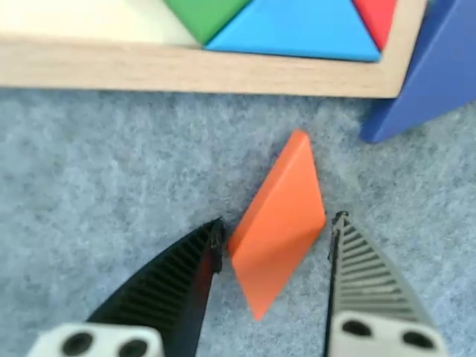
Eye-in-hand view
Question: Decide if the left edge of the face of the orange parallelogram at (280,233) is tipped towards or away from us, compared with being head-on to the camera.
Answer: Towards us.

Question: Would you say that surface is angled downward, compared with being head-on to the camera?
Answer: Yep.

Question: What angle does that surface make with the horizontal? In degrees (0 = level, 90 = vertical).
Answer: 3°.

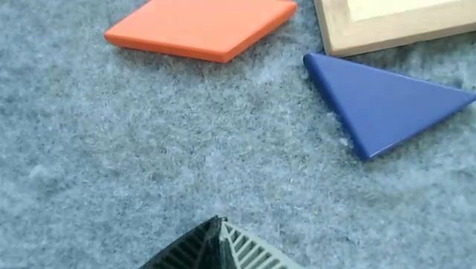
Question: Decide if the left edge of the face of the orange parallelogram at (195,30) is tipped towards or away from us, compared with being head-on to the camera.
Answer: Away from us.

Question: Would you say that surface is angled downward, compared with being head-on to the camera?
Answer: Nope.

